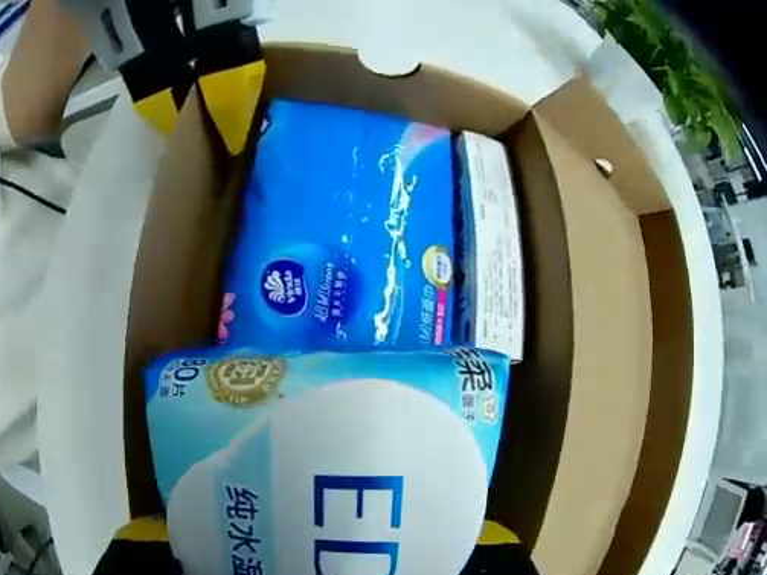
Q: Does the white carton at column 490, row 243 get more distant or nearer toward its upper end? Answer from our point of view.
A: more distant
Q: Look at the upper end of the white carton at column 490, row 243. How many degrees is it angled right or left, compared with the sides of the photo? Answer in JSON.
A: {"direction": "left", "degrees": 3}
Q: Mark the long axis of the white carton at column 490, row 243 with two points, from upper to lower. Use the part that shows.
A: column 475, row 131 and column 489, row 358
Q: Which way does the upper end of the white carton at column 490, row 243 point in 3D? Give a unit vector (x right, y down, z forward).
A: x=0.08, y=-0.96, z=0.26
